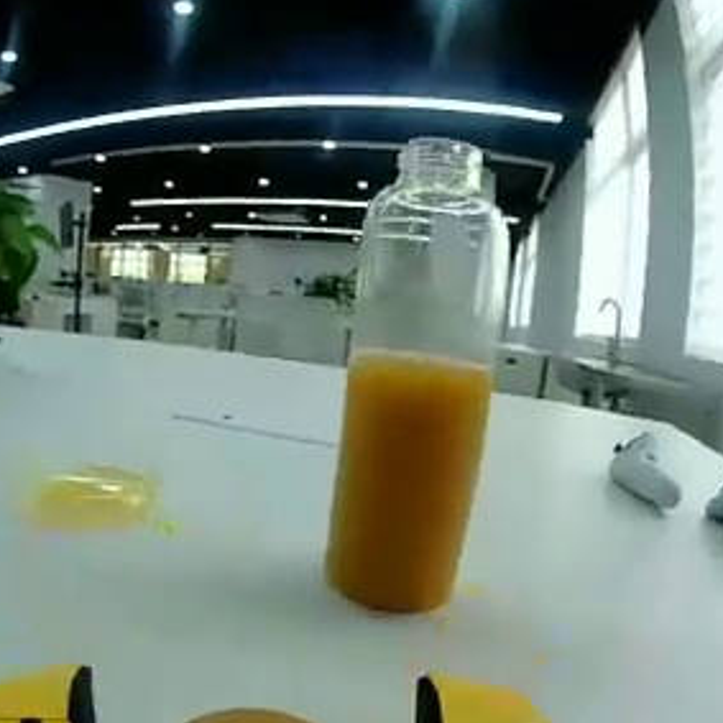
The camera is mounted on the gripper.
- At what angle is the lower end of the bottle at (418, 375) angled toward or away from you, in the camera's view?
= away from me by 7 degrees
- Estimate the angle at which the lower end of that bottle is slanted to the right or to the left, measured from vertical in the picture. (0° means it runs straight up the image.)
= to the left by 7 degrees
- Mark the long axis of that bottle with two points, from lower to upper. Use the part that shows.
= (379, 610) and (439, 139)
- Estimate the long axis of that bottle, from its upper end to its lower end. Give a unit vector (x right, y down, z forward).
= (-0.11, 0.99, 0.08)
